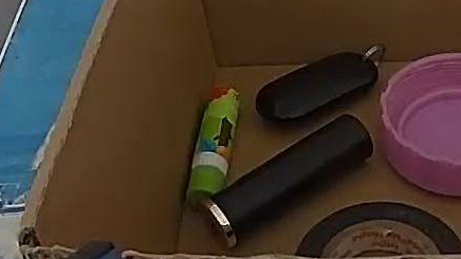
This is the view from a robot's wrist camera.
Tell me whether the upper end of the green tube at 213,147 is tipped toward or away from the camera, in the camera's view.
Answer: Away
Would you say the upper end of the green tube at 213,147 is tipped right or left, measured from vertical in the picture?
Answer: Right
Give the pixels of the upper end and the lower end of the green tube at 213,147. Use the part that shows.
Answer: 228,86 and 199,208
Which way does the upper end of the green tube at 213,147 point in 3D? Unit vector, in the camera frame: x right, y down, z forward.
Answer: x=0.16, y=-0.70, z=0.70
